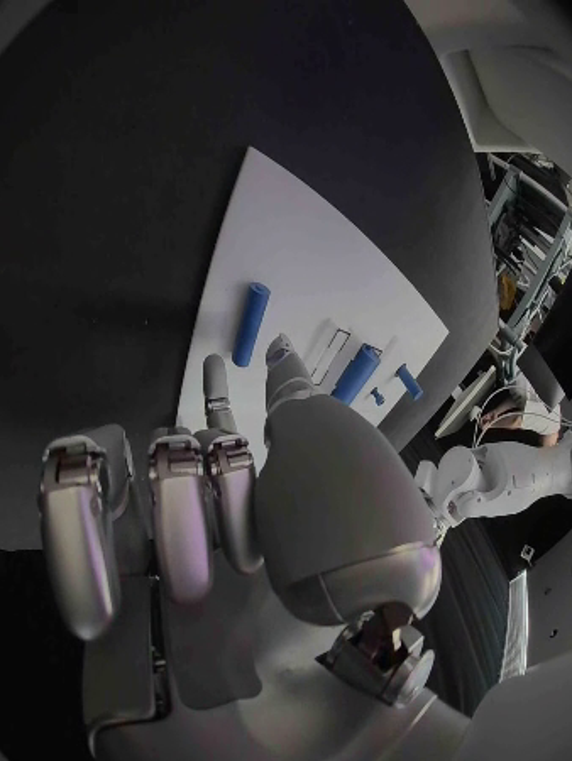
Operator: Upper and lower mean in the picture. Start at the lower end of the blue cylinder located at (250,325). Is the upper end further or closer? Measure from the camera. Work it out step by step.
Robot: Ends: upper (261,284); lower (238,365)
Axis, lower to upper (right, down, forward): (0.38, -0.73, -0.57)
Result: Closer
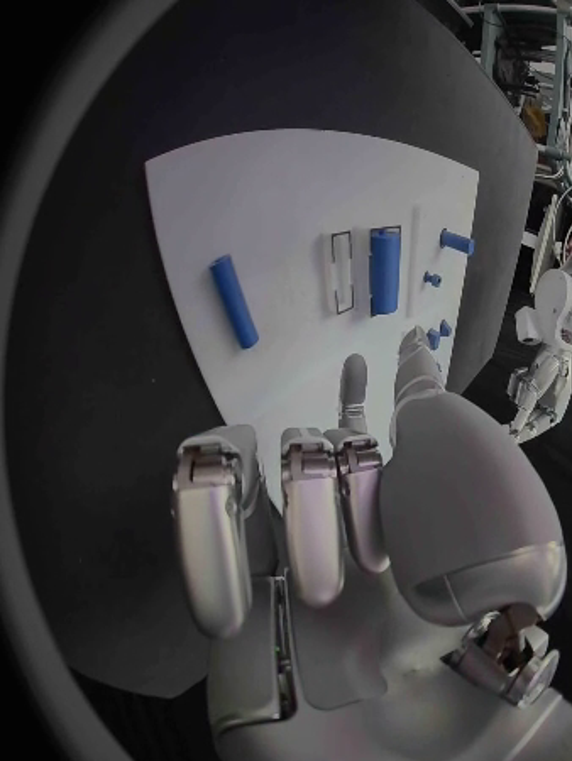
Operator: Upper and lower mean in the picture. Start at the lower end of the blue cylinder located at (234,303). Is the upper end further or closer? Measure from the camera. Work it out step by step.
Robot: Ends: upper (219,258); lower (251,346)
Axis, lower to upper (right, down, forward): (-0.36, -0.71, -0.60)
Result: Closer
